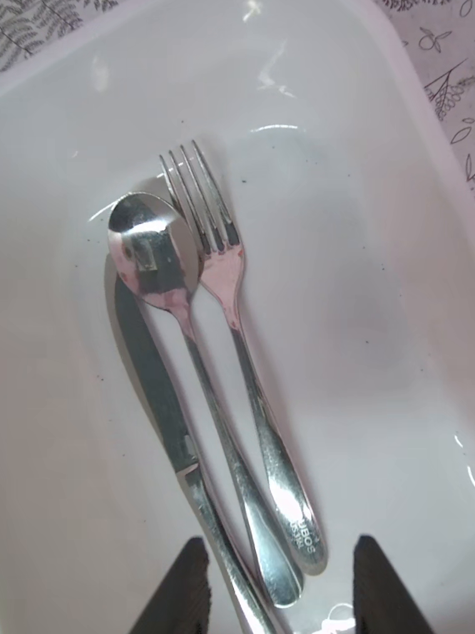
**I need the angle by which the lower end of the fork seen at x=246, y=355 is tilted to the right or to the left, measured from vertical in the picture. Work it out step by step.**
Ends: lower x=309, y=577; upper x=186, y=142
Result: 16 deg right

